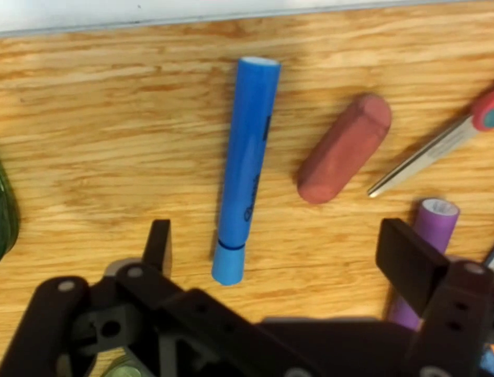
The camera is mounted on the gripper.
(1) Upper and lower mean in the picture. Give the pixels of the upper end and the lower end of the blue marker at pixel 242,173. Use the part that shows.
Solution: 262,57 and 224,285
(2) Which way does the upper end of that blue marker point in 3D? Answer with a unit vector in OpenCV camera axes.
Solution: (0.15, -0.87, -0.47)
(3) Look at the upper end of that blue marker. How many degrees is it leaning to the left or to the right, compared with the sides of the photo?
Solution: To the right by 9°
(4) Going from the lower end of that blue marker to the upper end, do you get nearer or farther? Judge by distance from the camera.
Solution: Nearer
